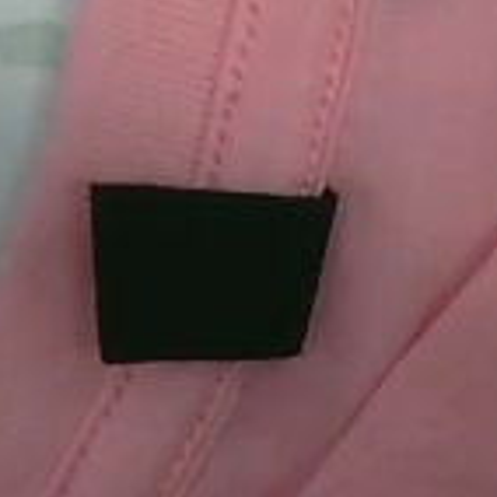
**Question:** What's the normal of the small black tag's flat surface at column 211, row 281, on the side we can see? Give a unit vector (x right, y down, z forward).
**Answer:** (0.26, 0.20, -0.94)

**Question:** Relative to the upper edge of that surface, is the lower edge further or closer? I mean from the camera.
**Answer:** Further

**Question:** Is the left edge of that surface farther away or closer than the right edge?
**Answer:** Closer

